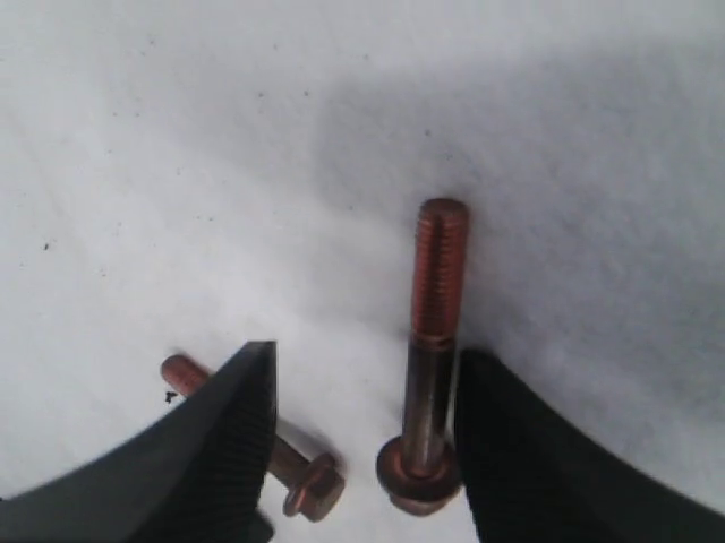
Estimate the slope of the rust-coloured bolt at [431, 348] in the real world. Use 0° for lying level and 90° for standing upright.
3°
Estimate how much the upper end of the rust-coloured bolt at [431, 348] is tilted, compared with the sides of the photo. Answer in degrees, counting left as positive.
-6
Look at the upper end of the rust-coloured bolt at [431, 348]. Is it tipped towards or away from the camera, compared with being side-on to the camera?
towards
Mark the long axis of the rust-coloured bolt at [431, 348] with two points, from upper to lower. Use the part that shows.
[446, 199] and [414, 515]
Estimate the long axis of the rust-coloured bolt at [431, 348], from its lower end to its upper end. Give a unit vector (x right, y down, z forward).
[0.03, -0.87, -0.49]
